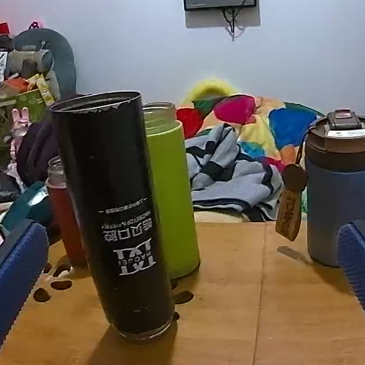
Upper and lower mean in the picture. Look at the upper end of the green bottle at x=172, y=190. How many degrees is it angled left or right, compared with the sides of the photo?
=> Left by 8°.
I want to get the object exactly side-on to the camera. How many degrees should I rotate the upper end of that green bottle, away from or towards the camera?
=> Turn it away from the camera by 25°.
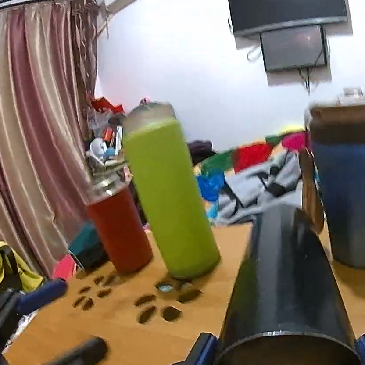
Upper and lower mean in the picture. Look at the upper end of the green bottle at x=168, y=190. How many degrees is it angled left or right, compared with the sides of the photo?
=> Left by 17°.
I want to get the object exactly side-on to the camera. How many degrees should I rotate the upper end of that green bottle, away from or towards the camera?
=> Turn it away from the camera by 12°.
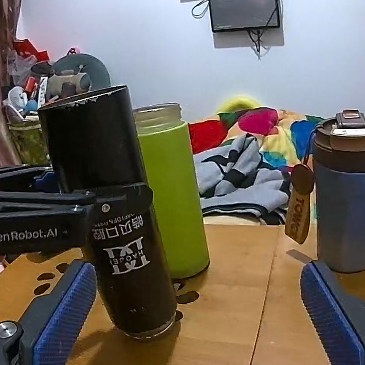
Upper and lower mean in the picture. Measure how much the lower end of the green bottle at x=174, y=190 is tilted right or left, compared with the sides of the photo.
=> Right by 11°.
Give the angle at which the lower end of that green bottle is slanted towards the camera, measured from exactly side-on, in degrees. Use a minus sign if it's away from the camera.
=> -22
